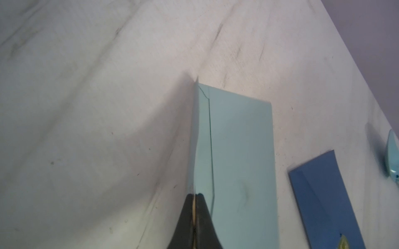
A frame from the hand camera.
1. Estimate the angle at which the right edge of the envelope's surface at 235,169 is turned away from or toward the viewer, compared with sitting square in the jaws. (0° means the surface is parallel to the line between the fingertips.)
Away from the viewer by 21 degrees
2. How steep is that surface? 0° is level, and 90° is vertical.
1 degree
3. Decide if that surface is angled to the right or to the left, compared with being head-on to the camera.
To the right
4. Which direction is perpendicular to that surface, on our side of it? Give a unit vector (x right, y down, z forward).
(0.38, -0.17, -0.91)
